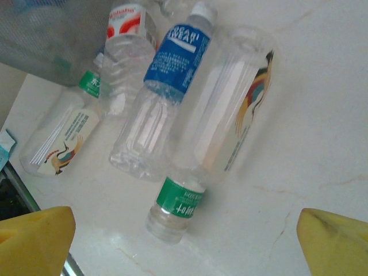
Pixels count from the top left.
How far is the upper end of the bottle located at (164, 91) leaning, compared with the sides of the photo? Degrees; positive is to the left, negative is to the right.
-25
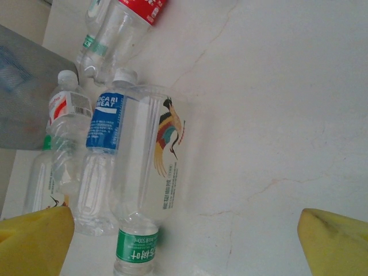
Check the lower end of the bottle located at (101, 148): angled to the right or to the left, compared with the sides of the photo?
Left
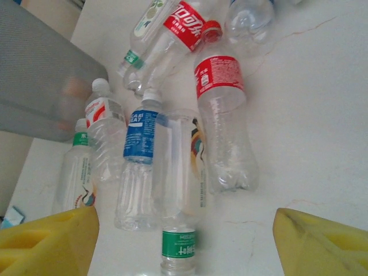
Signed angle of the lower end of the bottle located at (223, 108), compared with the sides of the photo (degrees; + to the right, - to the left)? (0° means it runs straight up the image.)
8
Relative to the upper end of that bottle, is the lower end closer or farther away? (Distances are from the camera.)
Closer
